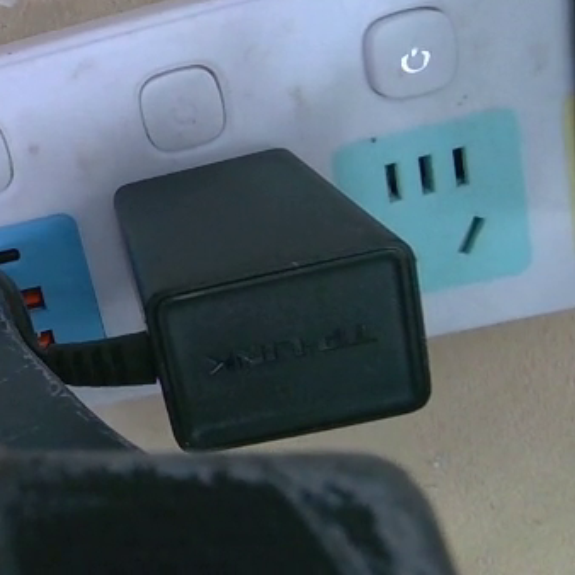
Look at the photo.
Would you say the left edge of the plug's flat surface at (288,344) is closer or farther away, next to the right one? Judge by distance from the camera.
Closer
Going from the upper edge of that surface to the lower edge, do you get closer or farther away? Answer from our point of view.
Farther away
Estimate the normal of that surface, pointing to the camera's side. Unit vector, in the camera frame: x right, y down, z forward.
(0.31, 0.36, -0.88)
